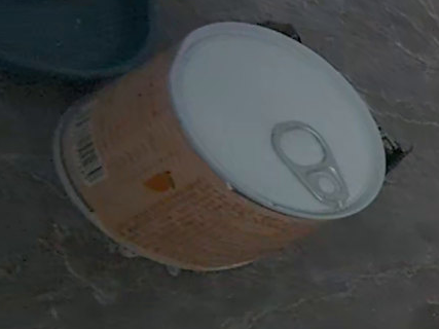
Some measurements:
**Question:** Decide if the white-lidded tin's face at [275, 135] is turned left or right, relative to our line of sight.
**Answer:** right

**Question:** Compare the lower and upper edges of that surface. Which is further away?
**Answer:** upper

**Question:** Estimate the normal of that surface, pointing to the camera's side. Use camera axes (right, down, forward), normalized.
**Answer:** x=0.53, y=-0.33, z=-0.78

